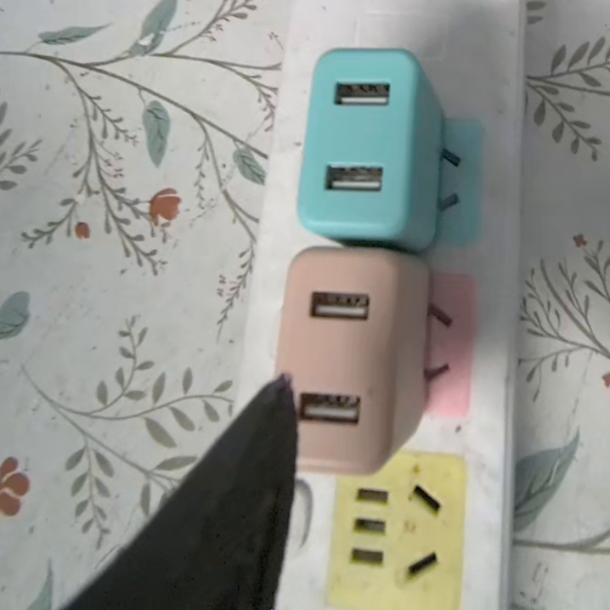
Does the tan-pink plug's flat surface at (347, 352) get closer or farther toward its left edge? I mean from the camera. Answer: Farther
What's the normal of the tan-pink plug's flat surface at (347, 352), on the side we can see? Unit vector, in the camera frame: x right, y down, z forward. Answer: (-0.33, 0.02, -0.94)
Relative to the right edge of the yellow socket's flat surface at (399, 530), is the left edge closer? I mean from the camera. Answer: No
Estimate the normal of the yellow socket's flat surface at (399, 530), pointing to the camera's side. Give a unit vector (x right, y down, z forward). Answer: (-0.34, 0.05, -0.94)
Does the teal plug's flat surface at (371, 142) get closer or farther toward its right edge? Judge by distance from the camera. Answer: Closer
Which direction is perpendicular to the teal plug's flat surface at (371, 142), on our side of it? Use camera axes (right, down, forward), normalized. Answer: (-0.35, 0.02, -0.94)
